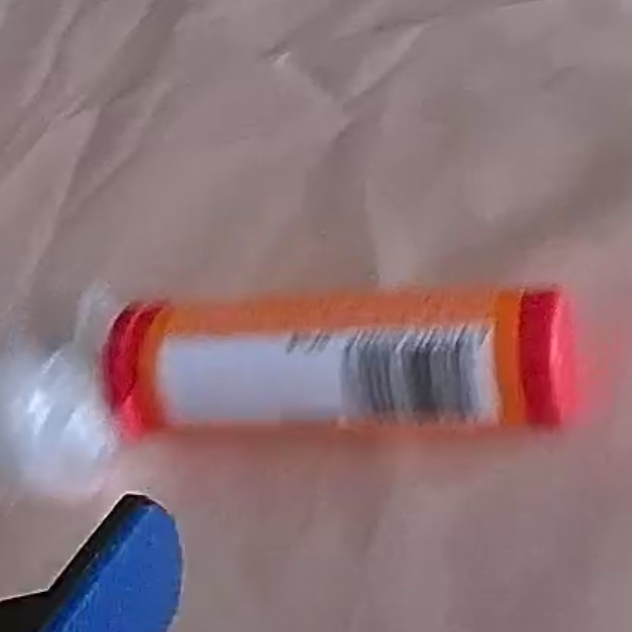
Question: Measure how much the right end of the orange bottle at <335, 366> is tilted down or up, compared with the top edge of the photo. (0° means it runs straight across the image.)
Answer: 3 deg up

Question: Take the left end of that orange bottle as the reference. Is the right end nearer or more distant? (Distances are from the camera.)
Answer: nearer

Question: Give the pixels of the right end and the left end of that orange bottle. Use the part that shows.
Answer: <575, 350> and <96, 376>

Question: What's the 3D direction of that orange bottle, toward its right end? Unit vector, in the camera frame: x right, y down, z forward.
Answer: (0.91, -0.07, -0.42)

